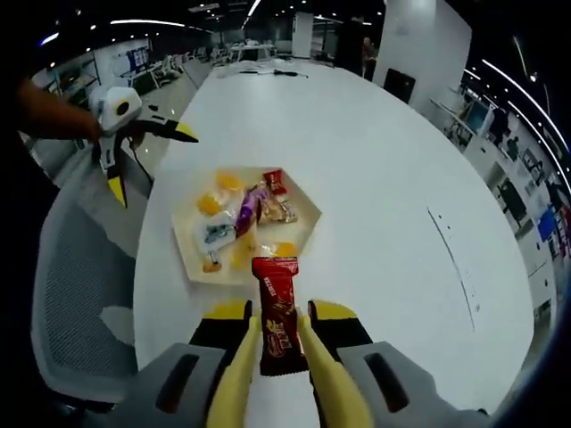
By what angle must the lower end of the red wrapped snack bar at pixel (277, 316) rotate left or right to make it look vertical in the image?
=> turn it 7° left
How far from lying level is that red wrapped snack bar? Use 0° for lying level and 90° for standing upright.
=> 1°
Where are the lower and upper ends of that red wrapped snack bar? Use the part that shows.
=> (285, 375) and (271, 256)
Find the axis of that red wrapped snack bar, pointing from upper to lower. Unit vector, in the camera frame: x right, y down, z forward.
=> [0.13, 0.82, -0.56]
